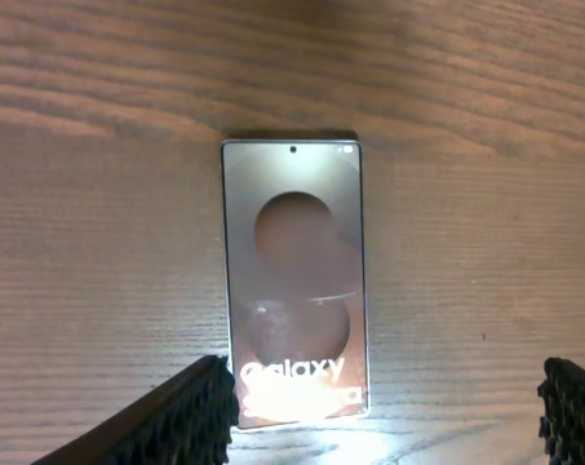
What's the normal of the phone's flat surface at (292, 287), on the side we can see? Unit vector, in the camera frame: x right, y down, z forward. [0.00, 0.05, -1.00]
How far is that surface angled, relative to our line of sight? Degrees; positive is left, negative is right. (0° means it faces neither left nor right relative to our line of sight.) 0
